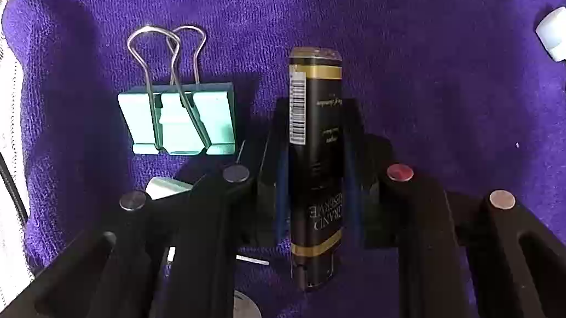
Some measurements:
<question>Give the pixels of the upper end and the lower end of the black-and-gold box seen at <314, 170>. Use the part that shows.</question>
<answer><314, 47> and <314, 290></answer>
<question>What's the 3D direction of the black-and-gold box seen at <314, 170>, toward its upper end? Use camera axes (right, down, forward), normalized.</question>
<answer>(-0.01, -0.96, -0.29)</answer>
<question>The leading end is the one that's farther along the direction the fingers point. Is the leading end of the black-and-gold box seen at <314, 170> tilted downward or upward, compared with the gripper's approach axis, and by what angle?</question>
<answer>Upward by 68 degrees.</answer>
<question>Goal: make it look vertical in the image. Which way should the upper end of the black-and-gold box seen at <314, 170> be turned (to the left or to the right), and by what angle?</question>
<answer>0 degrees.</answer>
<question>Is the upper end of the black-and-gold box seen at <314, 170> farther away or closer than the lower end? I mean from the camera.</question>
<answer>Closer.</answer>
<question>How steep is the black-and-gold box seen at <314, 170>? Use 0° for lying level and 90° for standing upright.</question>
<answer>18 degrees.</answer>
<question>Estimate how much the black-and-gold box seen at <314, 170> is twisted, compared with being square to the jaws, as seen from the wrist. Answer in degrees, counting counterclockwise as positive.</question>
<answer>0</answer>
